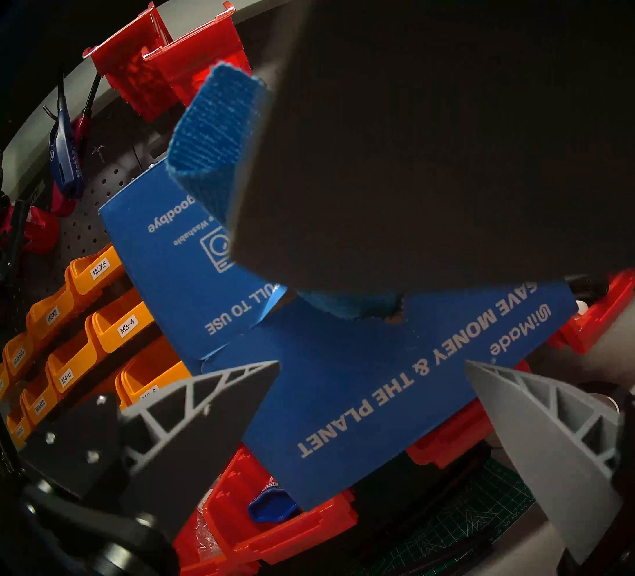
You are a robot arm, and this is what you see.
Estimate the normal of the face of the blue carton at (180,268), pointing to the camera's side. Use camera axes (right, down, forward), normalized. [-0.07, 0.00, -1.00]
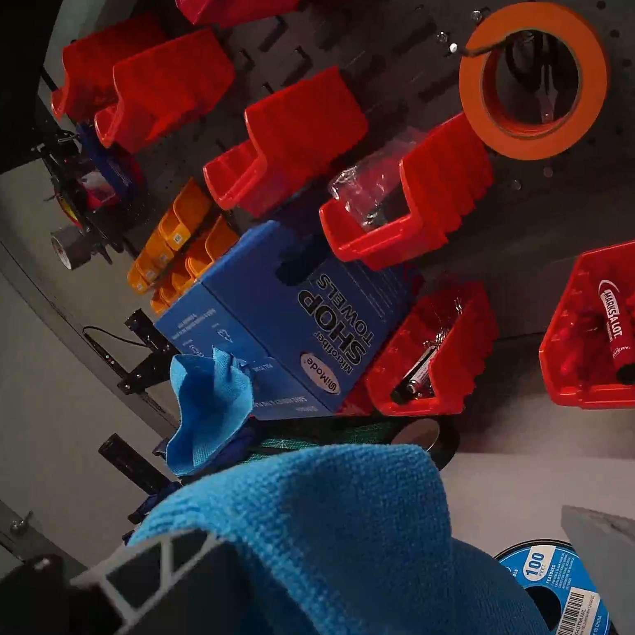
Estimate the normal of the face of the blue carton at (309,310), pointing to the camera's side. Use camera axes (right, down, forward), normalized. [0.54, -0.20, -0.82]
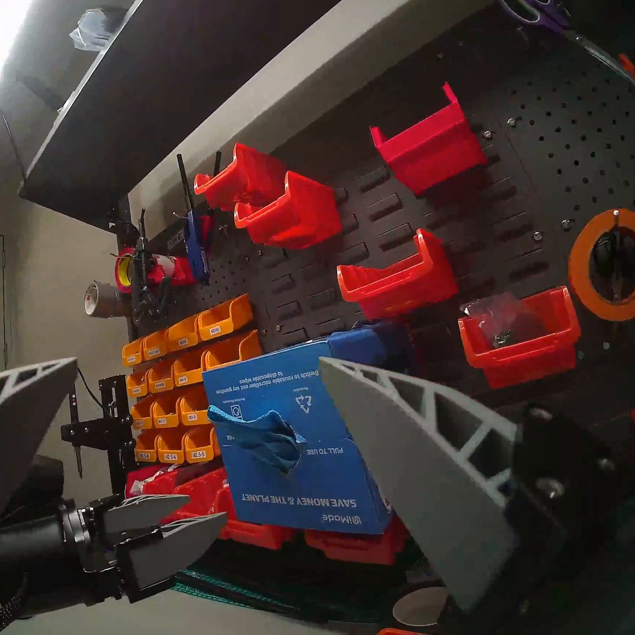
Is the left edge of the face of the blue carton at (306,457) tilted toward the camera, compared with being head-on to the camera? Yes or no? No
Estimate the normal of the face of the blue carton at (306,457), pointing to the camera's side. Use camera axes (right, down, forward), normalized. [-0.48, 0.09, -0.87]
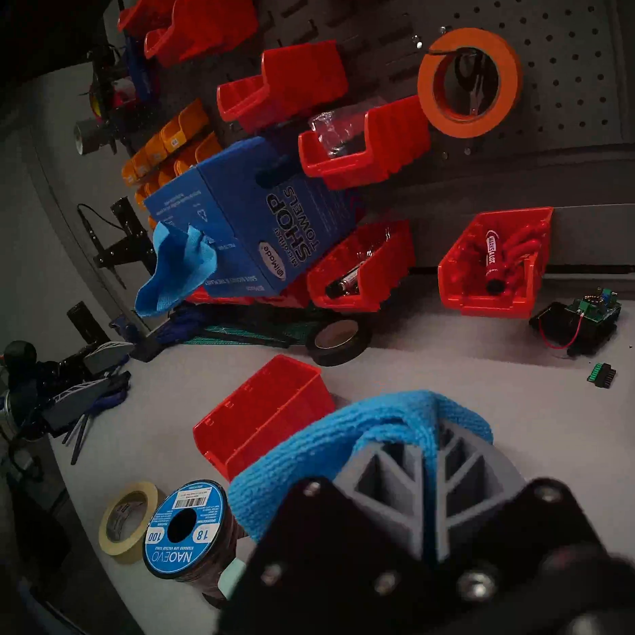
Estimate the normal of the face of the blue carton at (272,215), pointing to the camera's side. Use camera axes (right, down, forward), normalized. [0.68, 0.04, -0.74]
